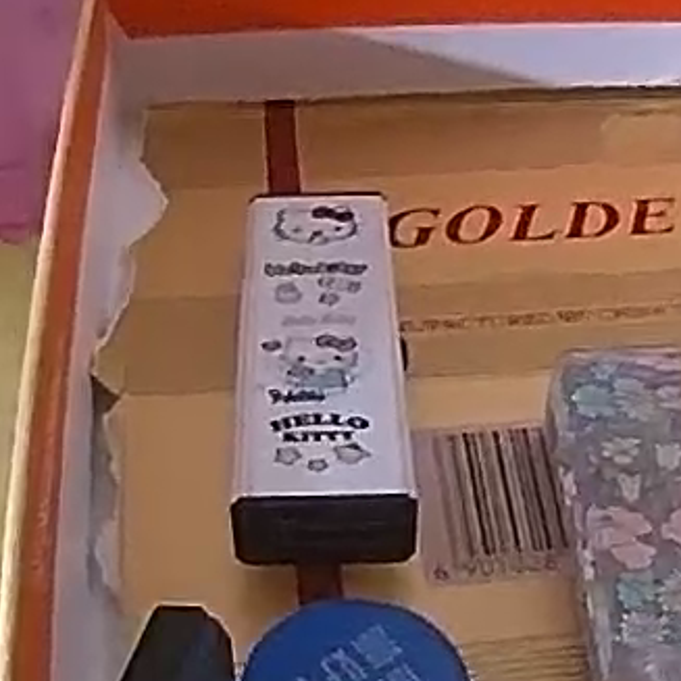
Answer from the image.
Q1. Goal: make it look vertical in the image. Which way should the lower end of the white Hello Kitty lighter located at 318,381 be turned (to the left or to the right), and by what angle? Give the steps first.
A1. Ends: lower 320,570; upper 319,193
Result: 0°

